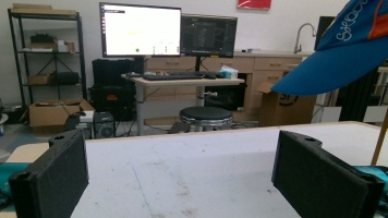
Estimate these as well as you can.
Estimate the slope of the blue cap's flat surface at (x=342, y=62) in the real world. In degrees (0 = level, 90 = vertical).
76°.

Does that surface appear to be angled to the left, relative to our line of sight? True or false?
True.

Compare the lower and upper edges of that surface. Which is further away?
Upper.

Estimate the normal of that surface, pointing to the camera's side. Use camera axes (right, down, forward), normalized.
[-0.62, -0.11, -0.78]

